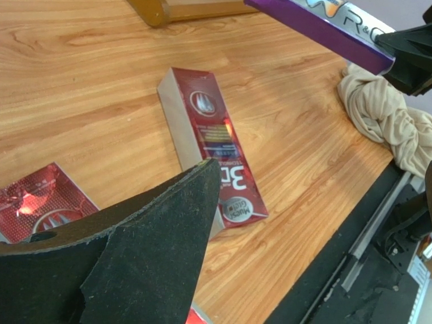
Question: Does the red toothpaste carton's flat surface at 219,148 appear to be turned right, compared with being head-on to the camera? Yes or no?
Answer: Yes

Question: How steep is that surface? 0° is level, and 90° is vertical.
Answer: 1°

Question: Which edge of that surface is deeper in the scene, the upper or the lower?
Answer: The upper edge

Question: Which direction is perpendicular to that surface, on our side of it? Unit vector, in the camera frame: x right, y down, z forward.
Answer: (0.47, -0.47, -0.75)

